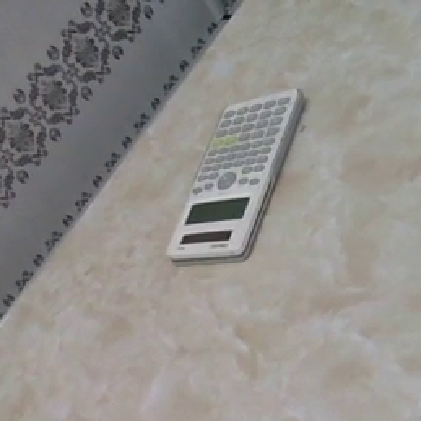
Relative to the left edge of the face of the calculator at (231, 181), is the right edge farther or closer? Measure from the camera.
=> closer
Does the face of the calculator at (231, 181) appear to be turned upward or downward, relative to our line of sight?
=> up
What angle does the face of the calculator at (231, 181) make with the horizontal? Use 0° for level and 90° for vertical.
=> 1 degree
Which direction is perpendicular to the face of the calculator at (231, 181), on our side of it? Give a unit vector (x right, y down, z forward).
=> [-0.50, -0.62, -0.60]
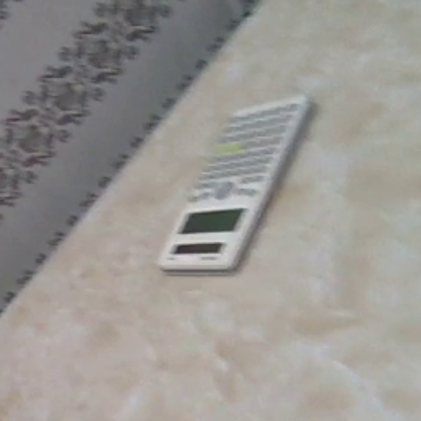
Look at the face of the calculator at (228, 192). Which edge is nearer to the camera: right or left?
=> right
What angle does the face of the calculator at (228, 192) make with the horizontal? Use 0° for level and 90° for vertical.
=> 1 degree
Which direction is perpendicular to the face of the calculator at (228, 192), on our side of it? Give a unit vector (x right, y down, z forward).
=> [-0.51, -0.63, -0.58]
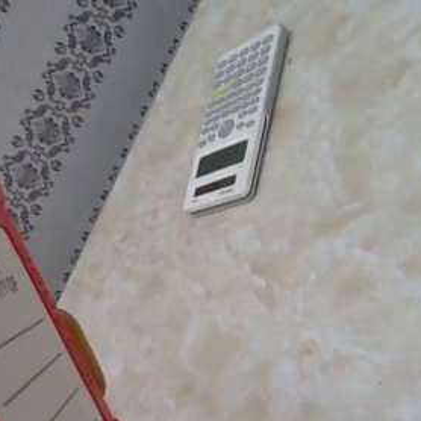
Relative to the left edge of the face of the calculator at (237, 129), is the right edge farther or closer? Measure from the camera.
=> closer
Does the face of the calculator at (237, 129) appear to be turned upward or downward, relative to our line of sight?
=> up
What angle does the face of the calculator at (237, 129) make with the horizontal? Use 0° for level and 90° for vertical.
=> 1 degree
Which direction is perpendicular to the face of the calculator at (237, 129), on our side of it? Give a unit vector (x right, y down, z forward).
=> [-0.68, -0.44, -0.59]
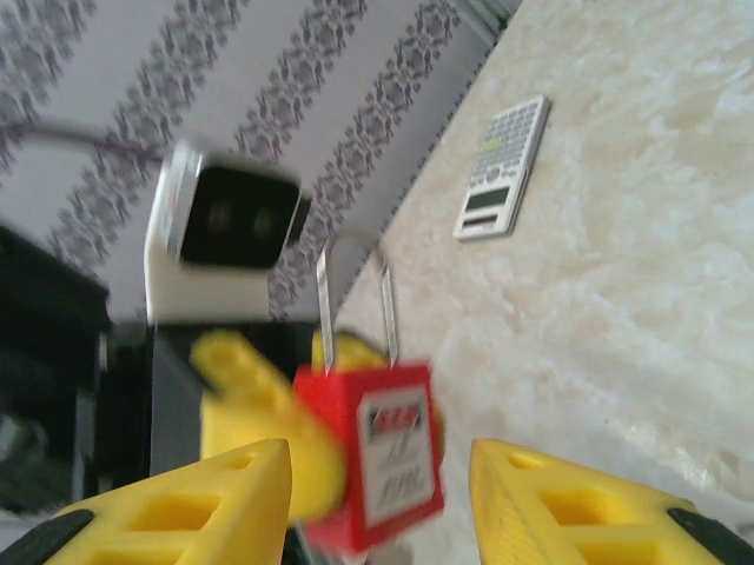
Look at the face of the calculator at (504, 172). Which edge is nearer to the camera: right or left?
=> right
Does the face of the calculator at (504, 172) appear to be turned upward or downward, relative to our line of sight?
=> up
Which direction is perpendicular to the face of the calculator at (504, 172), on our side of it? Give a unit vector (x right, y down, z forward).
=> [-0.76, -0.41, -0.50]
